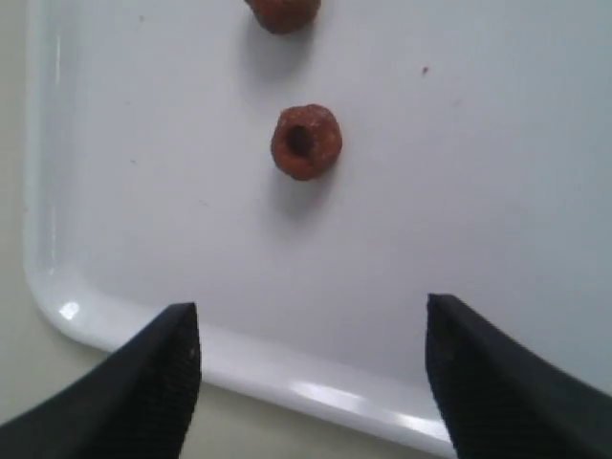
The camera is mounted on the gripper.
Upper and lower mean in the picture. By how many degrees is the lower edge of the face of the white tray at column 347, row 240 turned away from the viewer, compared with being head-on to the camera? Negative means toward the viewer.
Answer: 16
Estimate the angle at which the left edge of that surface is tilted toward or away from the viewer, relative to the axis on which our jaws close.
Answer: 12° away from the viewer
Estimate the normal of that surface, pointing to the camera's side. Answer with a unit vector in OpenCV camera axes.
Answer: x=-0.21, y=0.26, z=-0.94
